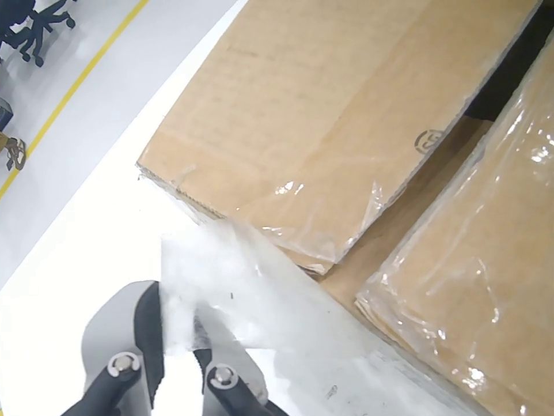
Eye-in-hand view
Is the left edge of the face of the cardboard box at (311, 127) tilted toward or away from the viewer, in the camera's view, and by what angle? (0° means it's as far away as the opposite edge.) away from the viewer by 11 degrees
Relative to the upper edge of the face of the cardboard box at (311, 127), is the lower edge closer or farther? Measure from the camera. closer
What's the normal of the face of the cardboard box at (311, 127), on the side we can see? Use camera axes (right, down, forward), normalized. (-0.21, -0.43, -0.88)
